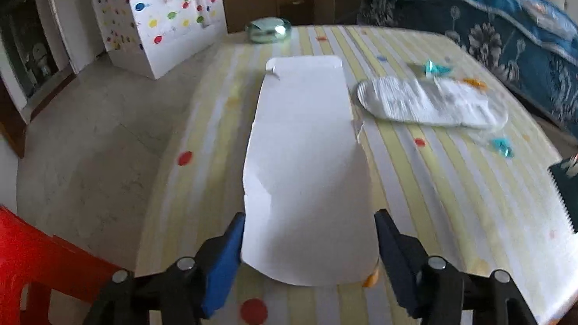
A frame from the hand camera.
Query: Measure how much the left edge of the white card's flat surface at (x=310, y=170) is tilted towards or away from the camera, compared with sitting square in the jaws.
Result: 4° away
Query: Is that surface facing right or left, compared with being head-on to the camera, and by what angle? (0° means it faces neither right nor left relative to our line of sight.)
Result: 4° left
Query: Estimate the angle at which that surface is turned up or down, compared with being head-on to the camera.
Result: 37° up
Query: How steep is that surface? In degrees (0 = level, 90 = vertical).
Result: 3°
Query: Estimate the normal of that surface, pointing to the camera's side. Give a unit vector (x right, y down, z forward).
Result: [-0.12, -0.63, -0.77]
